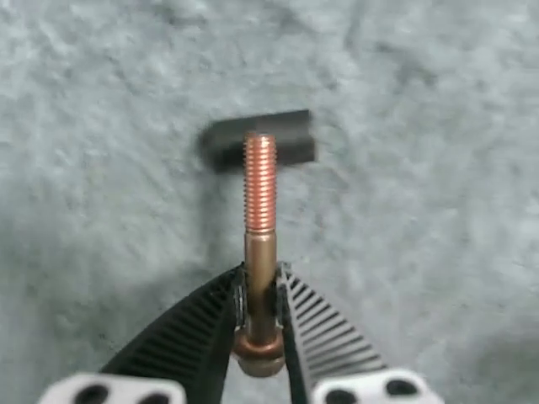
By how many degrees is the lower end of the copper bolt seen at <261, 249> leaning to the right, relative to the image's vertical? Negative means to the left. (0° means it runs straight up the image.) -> 0
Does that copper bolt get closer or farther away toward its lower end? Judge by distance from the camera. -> Farther away.
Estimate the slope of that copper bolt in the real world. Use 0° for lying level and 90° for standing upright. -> 10 deg.
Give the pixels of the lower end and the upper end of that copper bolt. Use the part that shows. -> <260, 376> and <262, 133>
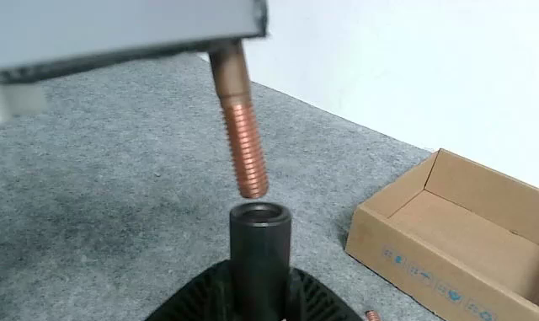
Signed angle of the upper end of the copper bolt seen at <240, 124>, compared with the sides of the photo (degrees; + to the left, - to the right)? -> 11
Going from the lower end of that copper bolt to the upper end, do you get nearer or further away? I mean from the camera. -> Nearer.
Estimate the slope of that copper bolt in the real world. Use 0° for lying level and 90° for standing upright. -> 69 deg.
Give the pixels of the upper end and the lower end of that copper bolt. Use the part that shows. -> <225, 43> and <255, 198>
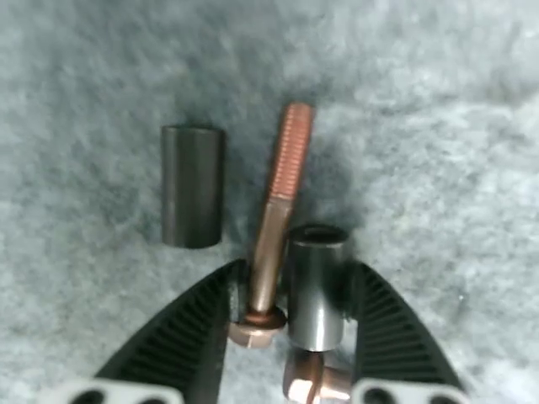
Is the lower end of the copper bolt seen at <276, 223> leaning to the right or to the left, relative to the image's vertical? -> Left.
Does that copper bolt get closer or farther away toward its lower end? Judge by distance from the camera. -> Farther away.
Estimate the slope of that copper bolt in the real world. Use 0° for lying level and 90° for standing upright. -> 6 deg.
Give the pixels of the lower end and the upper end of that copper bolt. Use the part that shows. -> <252, 347> and <299, 103>
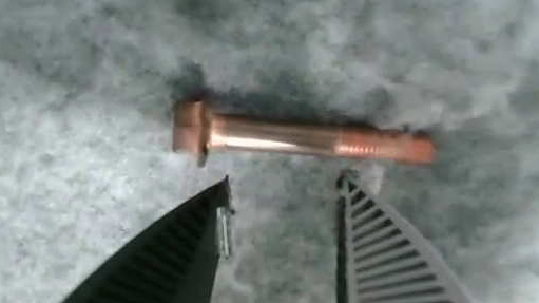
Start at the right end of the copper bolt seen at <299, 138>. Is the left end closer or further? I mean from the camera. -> Closer.
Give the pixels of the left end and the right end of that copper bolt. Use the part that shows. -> <172, 128> and <435, 148>
